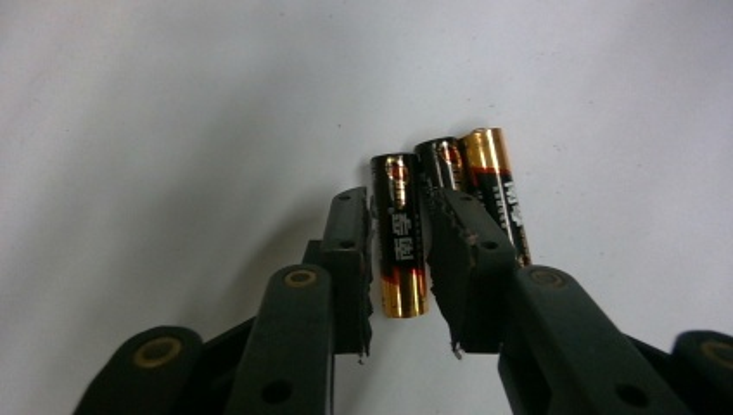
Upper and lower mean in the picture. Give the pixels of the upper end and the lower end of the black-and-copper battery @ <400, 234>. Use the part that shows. <392, 154> and <408, 317>
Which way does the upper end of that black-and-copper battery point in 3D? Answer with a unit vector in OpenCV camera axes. x=-0.10, y=-0.99, z=0.01
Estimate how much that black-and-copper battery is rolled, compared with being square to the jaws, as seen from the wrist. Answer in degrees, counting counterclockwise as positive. 6
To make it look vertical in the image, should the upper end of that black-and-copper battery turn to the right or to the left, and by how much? Turn it to the right by 6 deg.
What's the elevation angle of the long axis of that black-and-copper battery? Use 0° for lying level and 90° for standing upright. 0 deg.
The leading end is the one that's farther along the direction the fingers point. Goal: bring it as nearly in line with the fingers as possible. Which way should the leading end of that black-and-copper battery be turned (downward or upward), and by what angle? Turn it downward by 71 deg.
